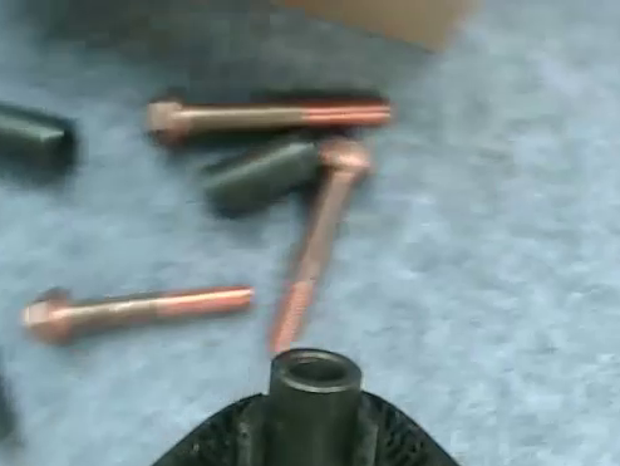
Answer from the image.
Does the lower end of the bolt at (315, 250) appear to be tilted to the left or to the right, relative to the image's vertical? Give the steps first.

Ends: lower (278, 356); upper (353, 140)
Result: To the left.

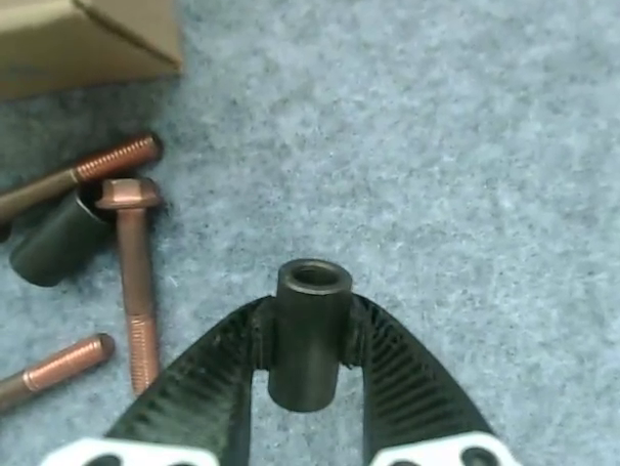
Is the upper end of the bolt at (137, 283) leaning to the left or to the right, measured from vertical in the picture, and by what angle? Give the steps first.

Ends: upper (126, 179); lower (148, 392)
Result: To the left by 6°.

